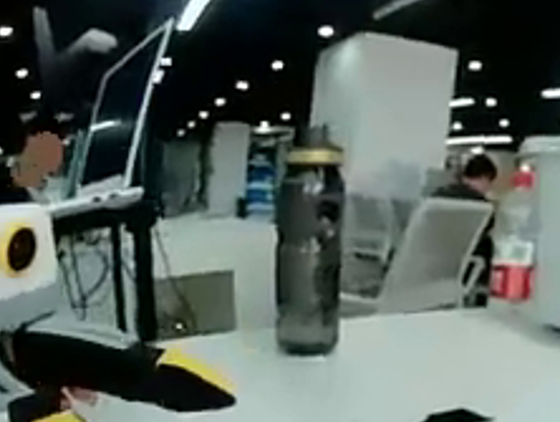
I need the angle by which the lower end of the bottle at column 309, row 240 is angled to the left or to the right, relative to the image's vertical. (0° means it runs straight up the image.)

2° to the left.

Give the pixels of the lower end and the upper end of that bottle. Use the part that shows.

column 307, row 354 and column 315, row 127

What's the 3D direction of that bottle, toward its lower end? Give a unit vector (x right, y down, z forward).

[-0.01, 1.00, -0.02]

